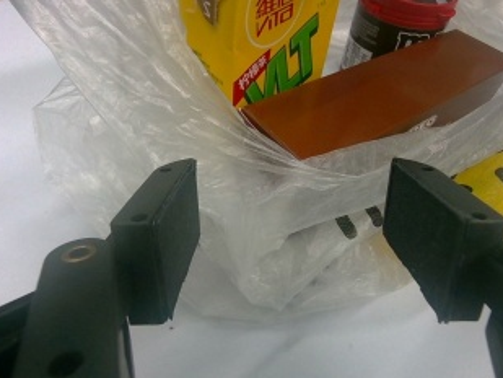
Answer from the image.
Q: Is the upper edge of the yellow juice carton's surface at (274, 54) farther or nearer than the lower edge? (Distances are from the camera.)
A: nearer
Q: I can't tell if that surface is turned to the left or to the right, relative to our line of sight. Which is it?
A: right
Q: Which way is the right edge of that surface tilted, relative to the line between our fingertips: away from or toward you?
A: away
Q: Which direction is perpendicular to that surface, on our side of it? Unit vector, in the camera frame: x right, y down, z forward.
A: x=0.61, y=0.57, z=-0.55
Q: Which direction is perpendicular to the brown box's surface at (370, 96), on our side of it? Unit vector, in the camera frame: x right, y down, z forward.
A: x=0.05, y=-0.66, z=-0.75
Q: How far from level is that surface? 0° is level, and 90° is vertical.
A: 1 degree
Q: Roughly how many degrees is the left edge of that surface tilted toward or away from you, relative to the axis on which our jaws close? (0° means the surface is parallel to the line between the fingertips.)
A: toward by 5 degrees
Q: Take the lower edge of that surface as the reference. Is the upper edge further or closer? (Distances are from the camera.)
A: further
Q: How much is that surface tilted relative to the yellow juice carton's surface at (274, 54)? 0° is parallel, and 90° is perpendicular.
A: 86 degrees
